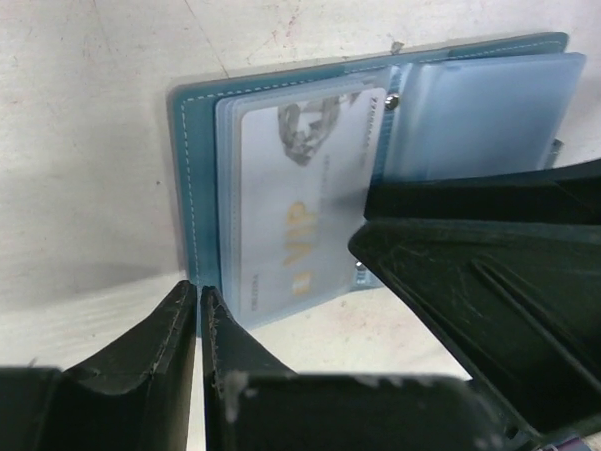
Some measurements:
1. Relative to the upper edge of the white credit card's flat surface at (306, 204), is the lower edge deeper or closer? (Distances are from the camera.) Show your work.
Normal (right, down, forward): x=0.52, y=0.47, z=-0.71
Result: Deeper
